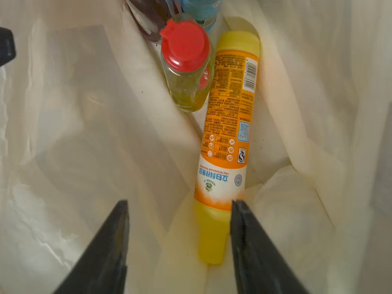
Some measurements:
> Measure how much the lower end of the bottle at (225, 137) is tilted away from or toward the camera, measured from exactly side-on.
away by 6°
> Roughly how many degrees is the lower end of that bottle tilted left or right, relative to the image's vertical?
left by 9°
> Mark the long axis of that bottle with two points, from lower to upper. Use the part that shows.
(205, 262) and (243, 31)
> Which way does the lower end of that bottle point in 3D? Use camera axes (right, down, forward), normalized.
[-0.19, 0.97, 0.15]
